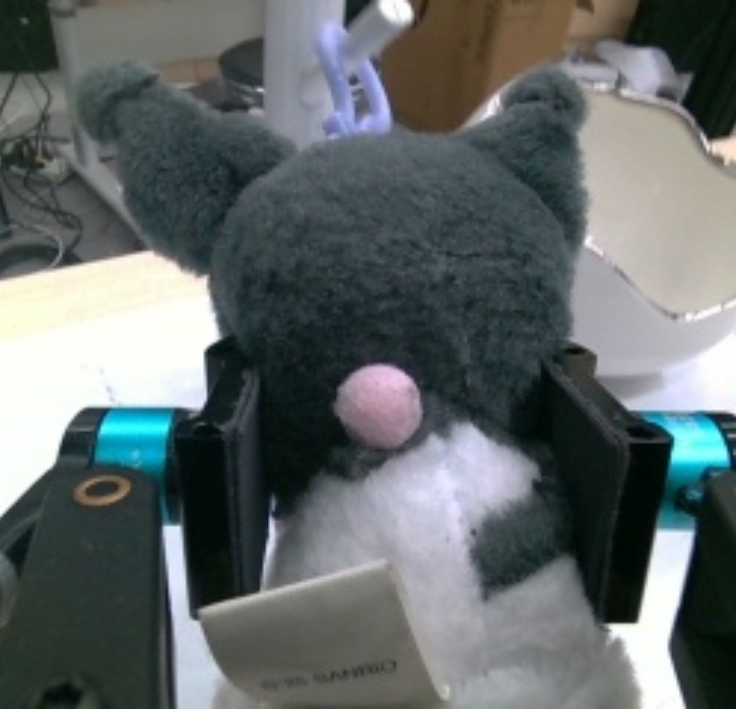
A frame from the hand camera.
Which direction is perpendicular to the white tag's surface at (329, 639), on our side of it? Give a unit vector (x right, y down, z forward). [0.02, 0.22, -0.98]
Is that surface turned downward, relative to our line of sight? yes
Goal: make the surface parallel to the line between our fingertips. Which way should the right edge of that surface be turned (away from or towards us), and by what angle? turn it 2 degrees away from us
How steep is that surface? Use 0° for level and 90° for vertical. 62 degrees
